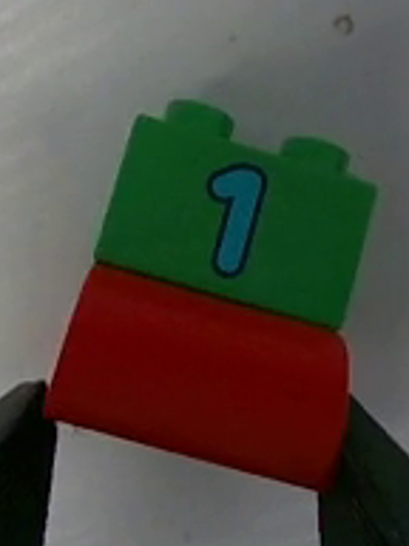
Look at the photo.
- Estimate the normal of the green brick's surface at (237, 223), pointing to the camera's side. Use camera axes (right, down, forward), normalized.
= x=0.10, y=-0.13, z=-0.99
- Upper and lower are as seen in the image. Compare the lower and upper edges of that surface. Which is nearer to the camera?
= Lower.
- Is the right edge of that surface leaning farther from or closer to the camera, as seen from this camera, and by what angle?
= 7° farther.
